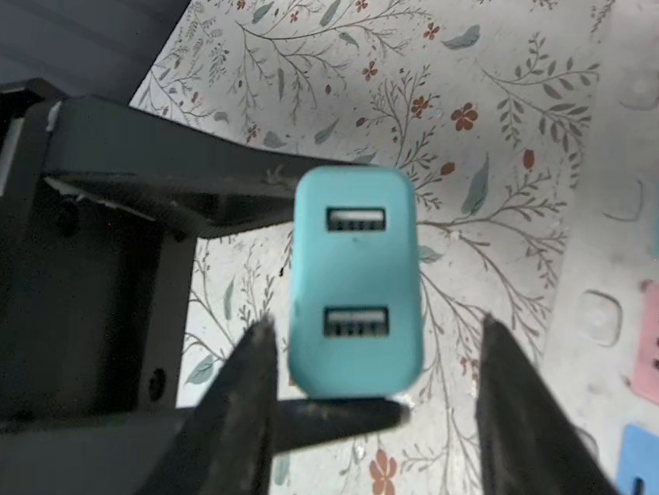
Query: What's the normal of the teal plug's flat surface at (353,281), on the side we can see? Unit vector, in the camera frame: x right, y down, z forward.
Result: (0.00, -0.15, -0.99)
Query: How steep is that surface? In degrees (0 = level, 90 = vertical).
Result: 46°.
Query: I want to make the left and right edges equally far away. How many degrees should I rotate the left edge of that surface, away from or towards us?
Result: Turn it away from us by 3°.
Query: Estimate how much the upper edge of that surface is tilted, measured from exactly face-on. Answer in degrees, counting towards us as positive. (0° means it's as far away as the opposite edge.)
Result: -5
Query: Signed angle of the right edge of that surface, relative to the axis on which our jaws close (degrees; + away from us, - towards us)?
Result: 4
